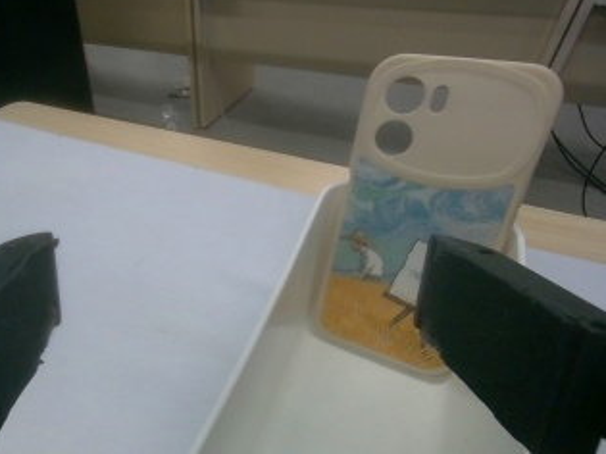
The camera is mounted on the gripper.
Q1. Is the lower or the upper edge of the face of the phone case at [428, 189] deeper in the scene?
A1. the lower edge

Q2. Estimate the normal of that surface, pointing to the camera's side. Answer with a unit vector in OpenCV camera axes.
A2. [-0.29, 0.29, -0.91]

